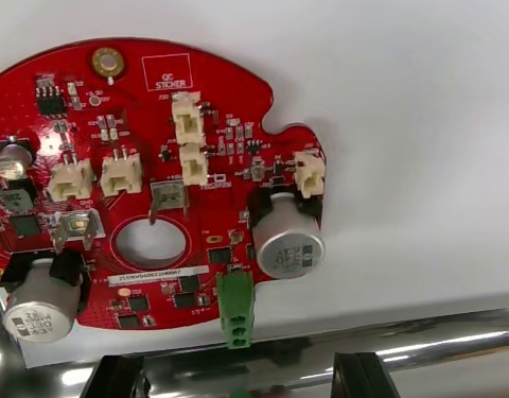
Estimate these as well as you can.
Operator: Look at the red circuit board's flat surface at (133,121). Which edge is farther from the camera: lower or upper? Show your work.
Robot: Normal (right, down, forward): [0.15, 0.62, -0.77]
Result: lower
